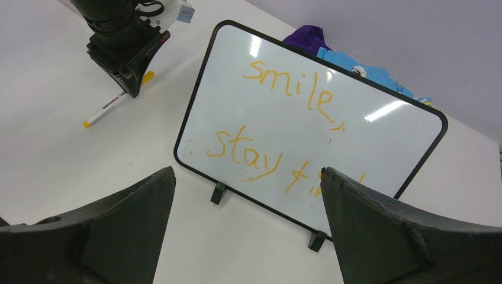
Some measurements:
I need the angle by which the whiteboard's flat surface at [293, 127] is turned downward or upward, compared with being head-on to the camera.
12° down

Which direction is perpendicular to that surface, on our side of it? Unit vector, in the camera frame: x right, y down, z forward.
x=-0.22, y=0.26, z=-0.94

